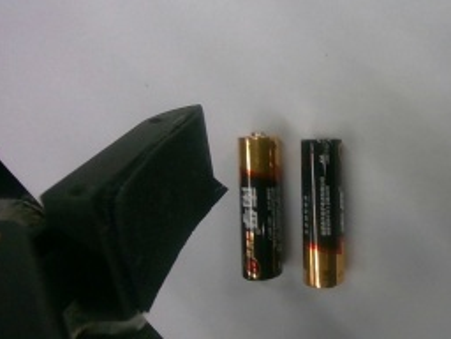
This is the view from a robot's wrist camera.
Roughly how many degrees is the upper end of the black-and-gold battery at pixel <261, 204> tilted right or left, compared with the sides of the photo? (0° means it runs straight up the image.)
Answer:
Right by 1°
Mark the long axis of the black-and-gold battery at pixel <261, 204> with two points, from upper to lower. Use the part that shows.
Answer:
<262, 133> and <260, 280>
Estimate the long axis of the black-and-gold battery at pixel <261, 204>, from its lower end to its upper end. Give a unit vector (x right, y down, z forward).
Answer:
(0.00, -1.00, -0.07)
